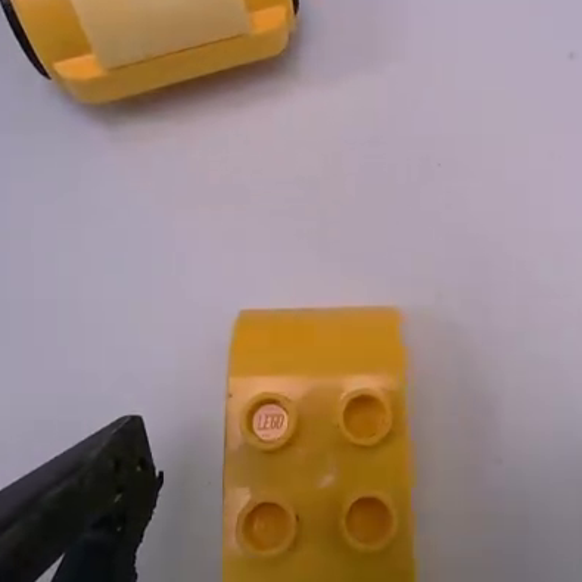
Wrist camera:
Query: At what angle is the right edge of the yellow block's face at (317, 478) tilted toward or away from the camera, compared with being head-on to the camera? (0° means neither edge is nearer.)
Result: Toward by 1°.
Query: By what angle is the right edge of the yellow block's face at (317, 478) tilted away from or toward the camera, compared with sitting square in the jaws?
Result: Away by 6°.
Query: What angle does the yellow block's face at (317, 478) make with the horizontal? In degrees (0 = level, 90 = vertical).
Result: 5°.
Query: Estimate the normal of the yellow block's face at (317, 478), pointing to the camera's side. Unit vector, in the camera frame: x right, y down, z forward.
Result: [-0.07, -0.17, -0.98]
